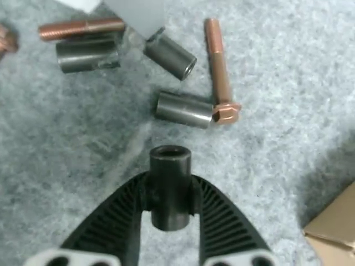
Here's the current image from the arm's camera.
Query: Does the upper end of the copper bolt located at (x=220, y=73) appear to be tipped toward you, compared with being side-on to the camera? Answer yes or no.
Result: No.
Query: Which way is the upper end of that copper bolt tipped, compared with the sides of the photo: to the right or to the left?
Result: To the left.
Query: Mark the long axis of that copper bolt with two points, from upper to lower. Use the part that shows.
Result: (x=210, y=18) and (x=228, y=124)
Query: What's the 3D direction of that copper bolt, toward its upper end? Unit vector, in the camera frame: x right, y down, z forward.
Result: (-0.11, -0.96, 0.27)
